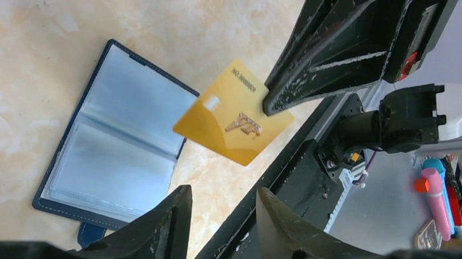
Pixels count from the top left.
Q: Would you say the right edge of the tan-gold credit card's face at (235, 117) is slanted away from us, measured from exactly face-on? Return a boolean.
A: True
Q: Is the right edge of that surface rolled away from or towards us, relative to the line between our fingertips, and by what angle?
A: Away from us by 24°.
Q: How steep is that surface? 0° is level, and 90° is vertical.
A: 40°.
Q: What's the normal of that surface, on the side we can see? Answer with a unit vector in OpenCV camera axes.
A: x=0.43, y=0.48, z=-0.76
